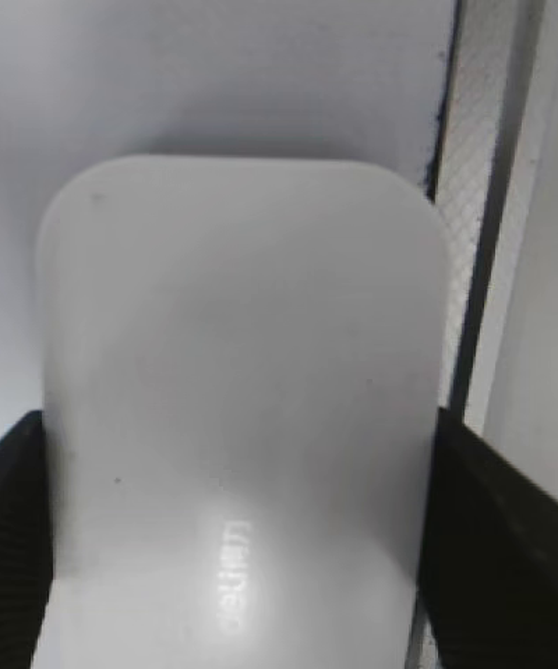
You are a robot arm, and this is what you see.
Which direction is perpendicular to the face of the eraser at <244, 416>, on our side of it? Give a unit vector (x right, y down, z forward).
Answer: (0.06, 0.24, -0.97)
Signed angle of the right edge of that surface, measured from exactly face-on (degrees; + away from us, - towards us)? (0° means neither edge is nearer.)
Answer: 1
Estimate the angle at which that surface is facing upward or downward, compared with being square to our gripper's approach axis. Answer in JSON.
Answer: {"direction": "up", "degrees": 12}
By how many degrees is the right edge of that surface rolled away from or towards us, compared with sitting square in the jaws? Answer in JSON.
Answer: {"direction": "towards", "degrees": 1}
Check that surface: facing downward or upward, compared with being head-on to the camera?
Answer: Down.
